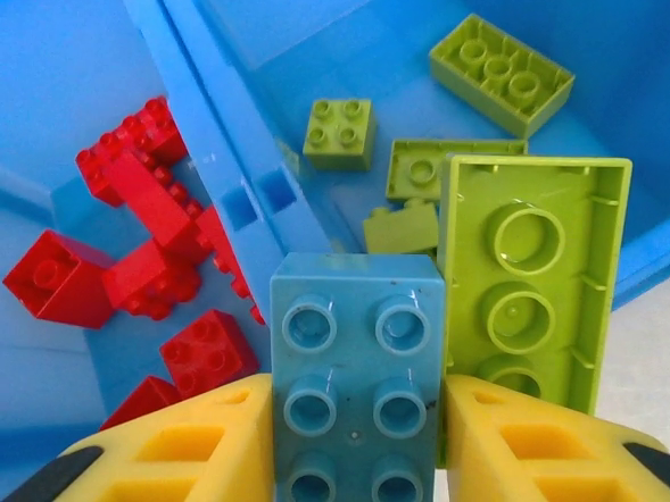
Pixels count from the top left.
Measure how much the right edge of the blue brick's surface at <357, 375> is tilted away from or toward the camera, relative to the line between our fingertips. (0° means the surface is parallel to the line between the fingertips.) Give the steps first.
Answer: Normal (right, down, forward): [-0.07, 0.19, -0.98]
Line between the fingertips: [1.00, -0.01, -0.05]
Result: Toward by 1°.
